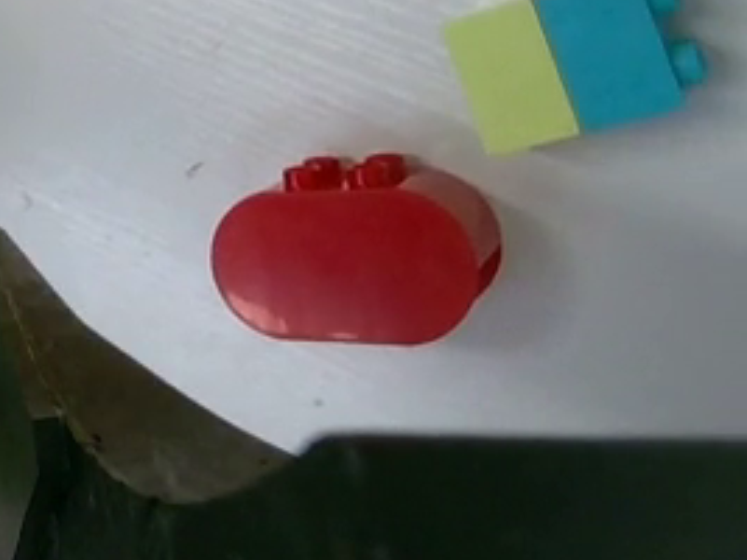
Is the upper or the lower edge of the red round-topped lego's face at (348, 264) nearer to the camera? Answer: The upper edge
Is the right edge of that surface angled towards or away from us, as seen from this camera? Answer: Towards us
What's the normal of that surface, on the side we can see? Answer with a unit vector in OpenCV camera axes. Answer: (-0.24, 0.21, -0.95)
